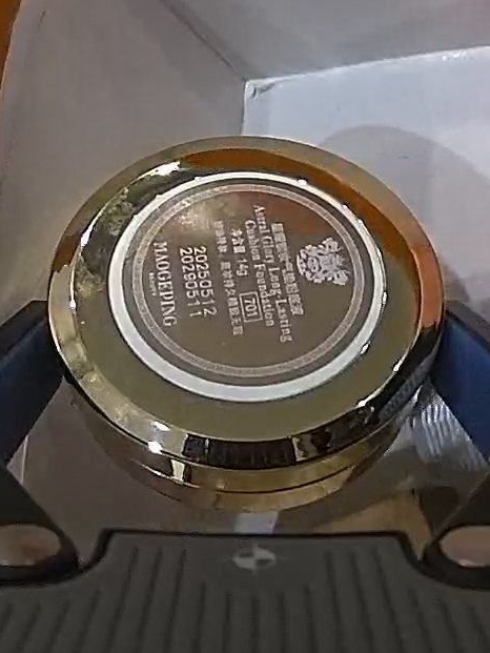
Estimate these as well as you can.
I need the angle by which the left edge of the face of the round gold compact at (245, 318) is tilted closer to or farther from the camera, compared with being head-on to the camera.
Closer to the camera by 3 deg
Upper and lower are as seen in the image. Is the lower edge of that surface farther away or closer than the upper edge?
Closer
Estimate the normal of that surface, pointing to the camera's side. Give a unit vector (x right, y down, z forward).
x=0.04, y=-0.48, z=-0.88
